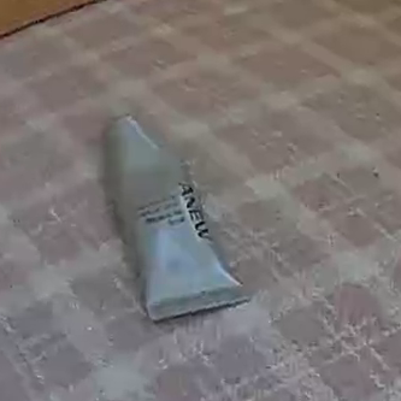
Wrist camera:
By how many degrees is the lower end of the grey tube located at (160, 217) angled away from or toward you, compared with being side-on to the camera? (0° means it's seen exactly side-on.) 52° toward me
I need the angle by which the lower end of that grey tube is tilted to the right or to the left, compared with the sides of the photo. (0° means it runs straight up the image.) 21° to the right
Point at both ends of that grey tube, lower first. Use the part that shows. (198, 317) and (120, 118)
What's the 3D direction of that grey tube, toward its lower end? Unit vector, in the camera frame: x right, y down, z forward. (0.25, 0.58, -0.77)
